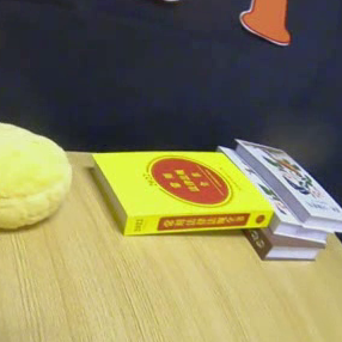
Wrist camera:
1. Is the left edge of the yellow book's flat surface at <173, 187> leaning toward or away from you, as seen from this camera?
Toward
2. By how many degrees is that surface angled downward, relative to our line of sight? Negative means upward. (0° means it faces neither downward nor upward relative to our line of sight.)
-55
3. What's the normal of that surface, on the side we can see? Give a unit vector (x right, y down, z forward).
[0.21, -0.83, -0.52]
